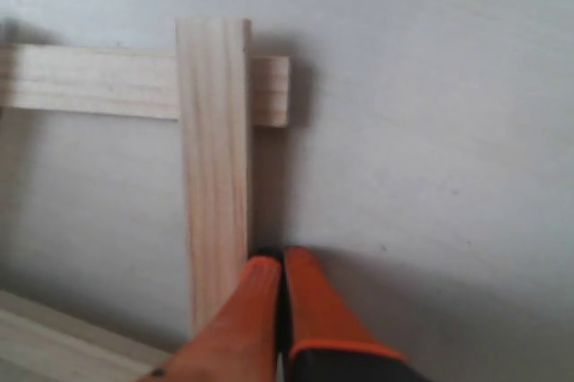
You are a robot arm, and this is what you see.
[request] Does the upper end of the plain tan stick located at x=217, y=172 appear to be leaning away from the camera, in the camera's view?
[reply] no
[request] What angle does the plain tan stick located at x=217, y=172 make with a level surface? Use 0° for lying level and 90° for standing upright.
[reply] 5 deg
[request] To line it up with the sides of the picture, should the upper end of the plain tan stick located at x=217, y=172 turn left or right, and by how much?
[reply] 0 deg
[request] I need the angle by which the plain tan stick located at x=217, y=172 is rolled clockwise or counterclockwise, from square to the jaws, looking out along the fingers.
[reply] clockwise by 1 deg
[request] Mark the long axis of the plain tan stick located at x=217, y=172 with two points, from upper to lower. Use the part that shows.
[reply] x=217, y=18 and x=216, y=329
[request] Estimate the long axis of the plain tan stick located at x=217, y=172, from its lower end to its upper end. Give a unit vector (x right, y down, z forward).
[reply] [0.04, -0.96, -0.28]
